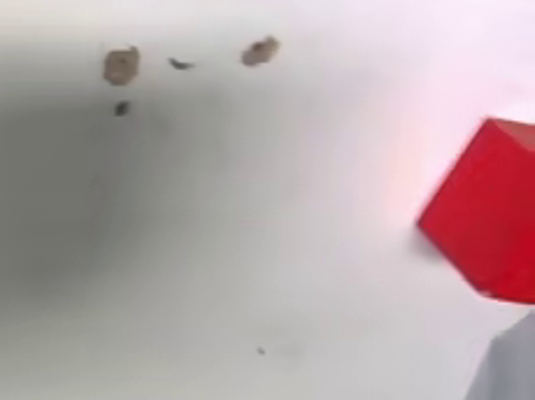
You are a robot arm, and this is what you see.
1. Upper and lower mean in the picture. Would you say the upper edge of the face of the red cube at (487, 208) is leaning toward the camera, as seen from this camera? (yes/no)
No.
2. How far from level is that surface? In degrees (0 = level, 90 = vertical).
89°.
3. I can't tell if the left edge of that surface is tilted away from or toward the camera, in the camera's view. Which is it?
Away.
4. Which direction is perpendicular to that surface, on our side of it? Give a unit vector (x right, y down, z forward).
[-0.86, -0.18, -0.47]
